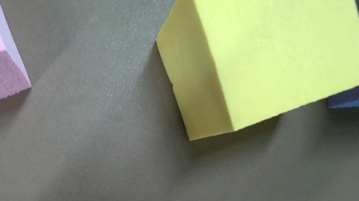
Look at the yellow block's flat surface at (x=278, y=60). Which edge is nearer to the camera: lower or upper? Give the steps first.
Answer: Normal (right, down, forward): [0.26, -0.18, -0.95]
Result: Lower
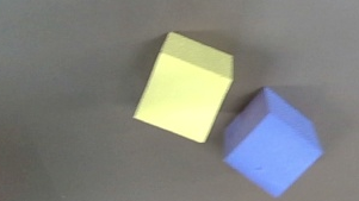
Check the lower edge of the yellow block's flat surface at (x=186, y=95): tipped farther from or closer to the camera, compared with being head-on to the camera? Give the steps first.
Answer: Normal (right, down, forward): [-0.11, 0.42, -0.90]
Result: Farther
